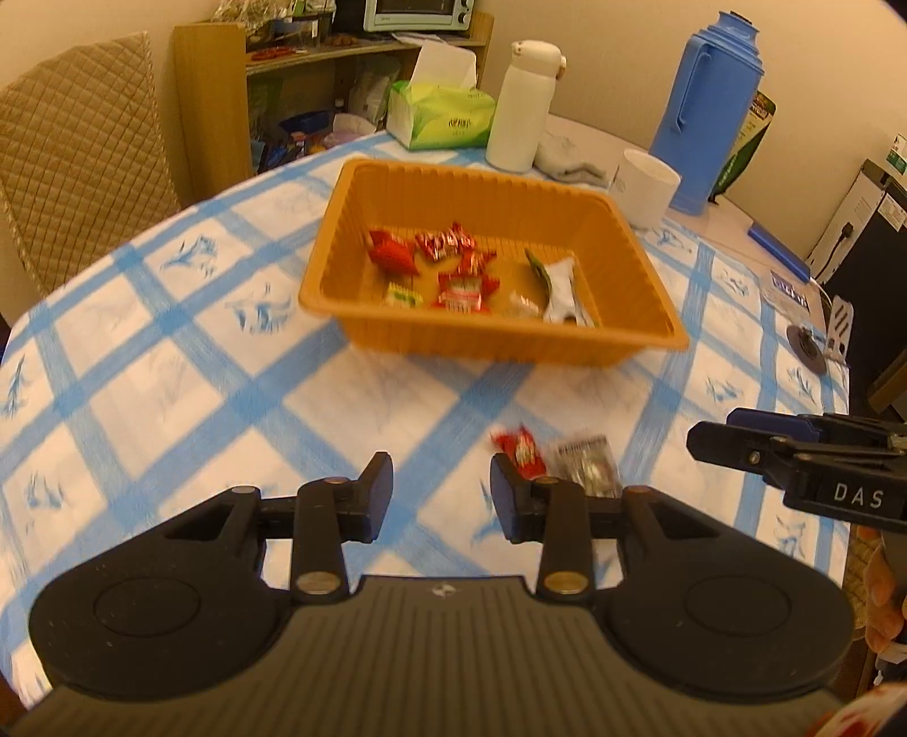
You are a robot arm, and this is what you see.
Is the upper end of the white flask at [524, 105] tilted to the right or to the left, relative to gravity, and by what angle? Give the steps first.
Ends: upper [543, 42]; lower [505, 170]
Axis, lower to upper (right, down, forward): (0.20, -0.60, -0.77)
Up: (0.17, -0.60, -0.79)
Result: 2° right
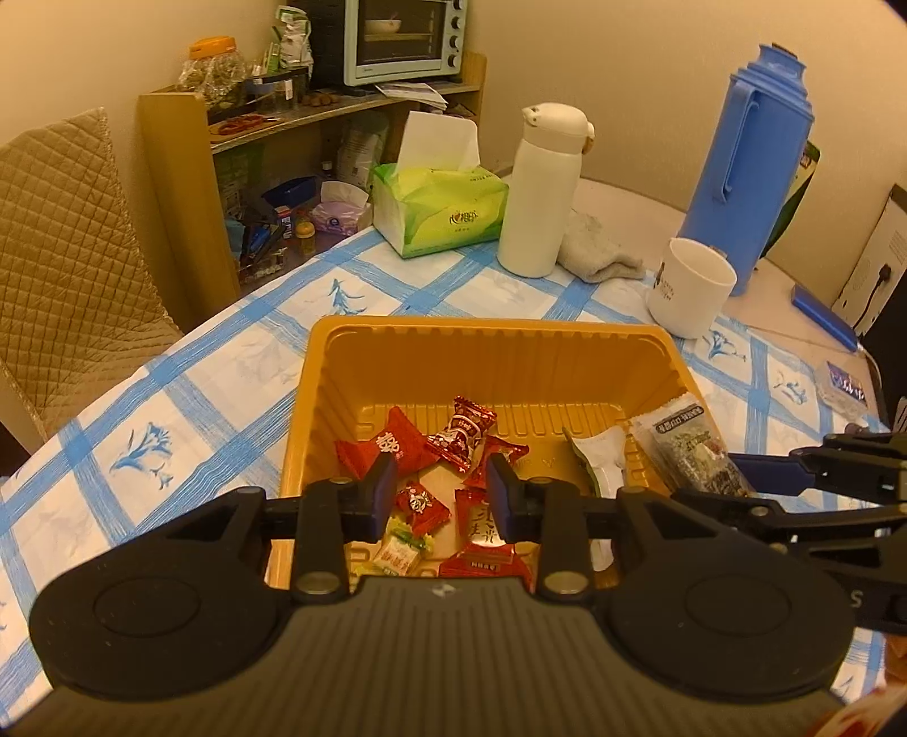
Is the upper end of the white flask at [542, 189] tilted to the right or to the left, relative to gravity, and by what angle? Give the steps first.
Ends: upper [562, 103]; lower [520, 277]
Axis, lower to upper (right, down, forward): (0.12, -0.68, -0.72)
Up: (0.10, -0.67, -0.74)
Result: 1° right
